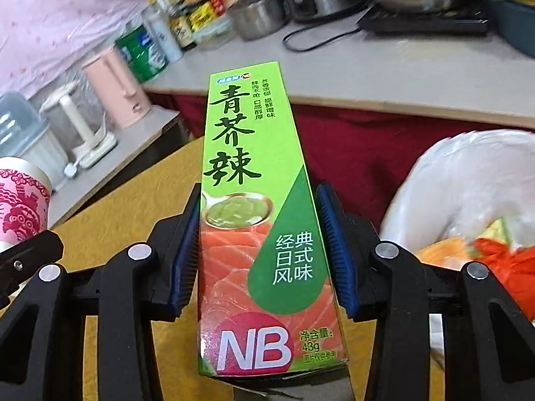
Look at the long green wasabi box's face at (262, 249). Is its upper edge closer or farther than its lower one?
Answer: Farther
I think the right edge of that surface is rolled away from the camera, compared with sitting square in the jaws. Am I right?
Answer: No
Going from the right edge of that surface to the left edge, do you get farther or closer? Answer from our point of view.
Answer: Farther
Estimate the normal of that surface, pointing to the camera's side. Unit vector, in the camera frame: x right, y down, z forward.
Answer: x=-0.17, y=-0.53, z=-0.83
